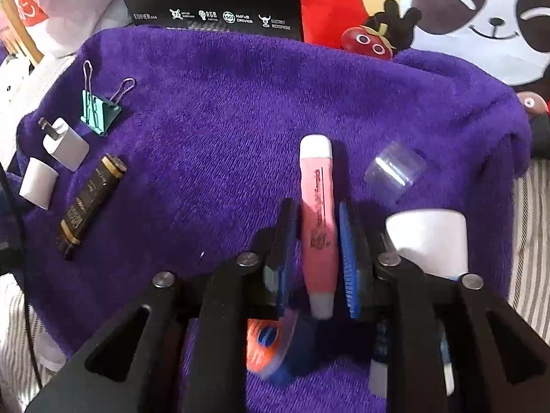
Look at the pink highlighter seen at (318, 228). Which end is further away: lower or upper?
upper
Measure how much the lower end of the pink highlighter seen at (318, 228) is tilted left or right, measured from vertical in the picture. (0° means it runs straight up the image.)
right by 2°
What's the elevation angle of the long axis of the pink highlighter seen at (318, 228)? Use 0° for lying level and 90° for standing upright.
1°
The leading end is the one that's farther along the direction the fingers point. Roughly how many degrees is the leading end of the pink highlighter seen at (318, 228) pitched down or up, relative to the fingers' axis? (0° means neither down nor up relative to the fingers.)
up by 43°
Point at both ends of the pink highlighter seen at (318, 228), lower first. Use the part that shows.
(321, 320) and (316, 134)
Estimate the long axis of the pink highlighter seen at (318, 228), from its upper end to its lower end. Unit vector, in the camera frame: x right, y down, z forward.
(-0.04, 0.95, -0.30)
